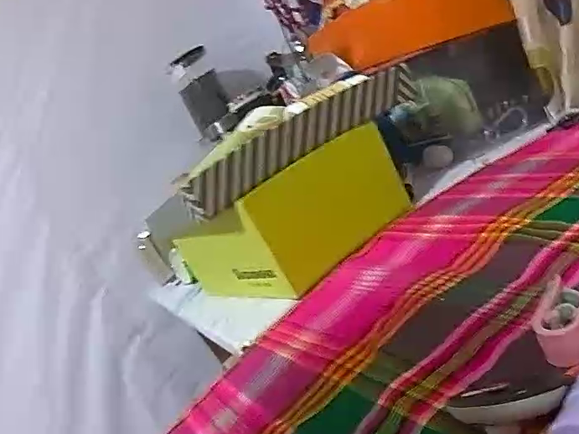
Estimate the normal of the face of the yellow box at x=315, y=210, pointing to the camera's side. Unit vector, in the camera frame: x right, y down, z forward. (0.42, -0.07, -0.91)
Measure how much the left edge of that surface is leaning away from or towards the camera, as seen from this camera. towards by 27 degrees
